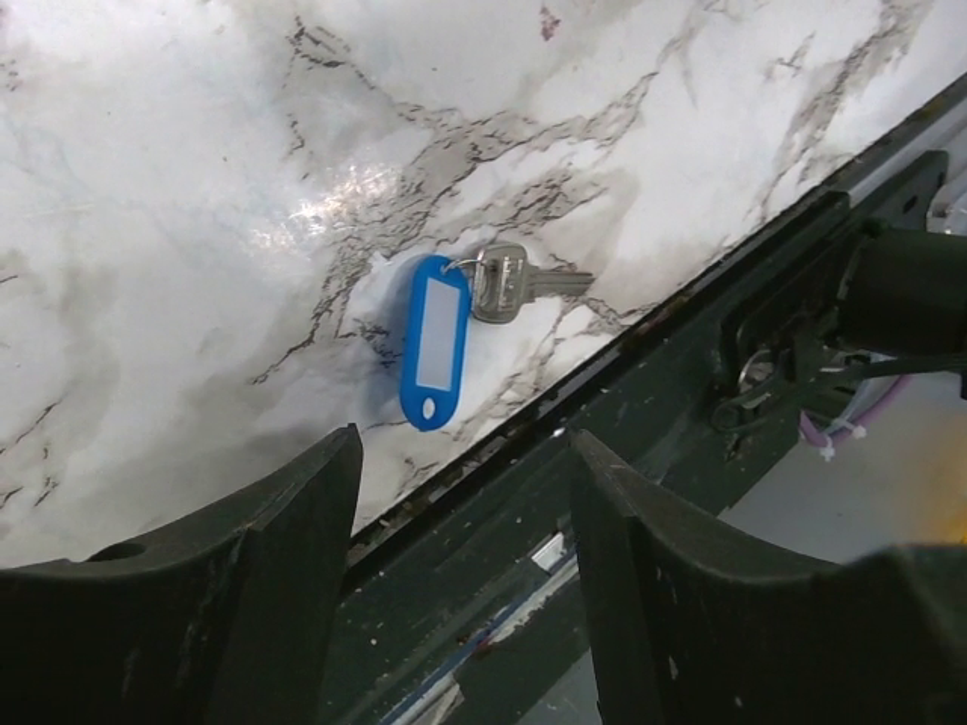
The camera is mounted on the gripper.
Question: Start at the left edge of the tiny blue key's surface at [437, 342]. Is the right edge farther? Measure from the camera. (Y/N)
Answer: Y

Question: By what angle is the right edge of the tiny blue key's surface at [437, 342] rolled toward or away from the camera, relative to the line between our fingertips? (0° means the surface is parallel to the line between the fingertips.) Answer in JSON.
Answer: {"direction": "away", "degrees": 47}

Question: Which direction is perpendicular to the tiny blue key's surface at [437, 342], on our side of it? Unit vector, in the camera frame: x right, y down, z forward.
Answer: (0.73, -0.04, -0.68)

